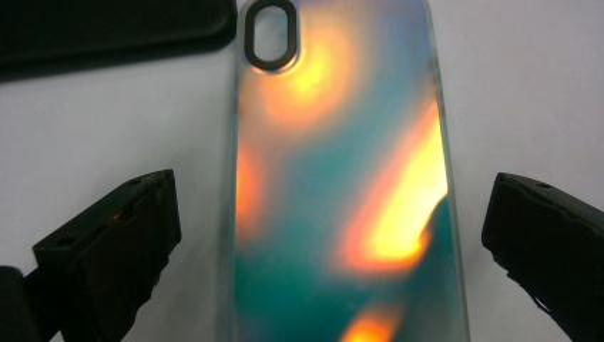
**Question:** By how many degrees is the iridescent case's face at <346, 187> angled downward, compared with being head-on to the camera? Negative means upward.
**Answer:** -8

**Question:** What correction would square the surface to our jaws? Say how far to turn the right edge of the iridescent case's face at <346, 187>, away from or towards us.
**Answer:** Turn it away from us by 1°

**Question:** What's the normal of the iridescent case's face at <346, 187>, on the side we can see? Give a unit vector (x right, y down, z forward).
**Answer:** (-0.01, -0.20, -0.98)

